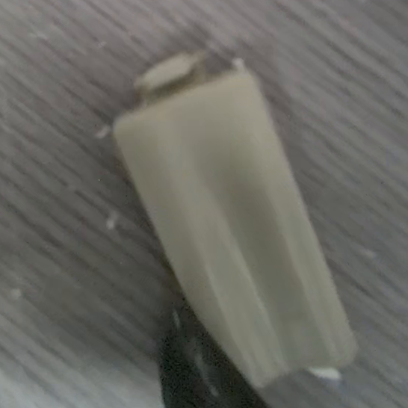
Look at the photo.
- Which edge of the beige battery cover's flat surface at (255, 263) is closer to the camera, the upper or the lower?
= upper
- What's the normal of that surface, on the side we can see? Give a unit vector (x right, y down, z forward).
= (0.20, 0.44, -0.88)
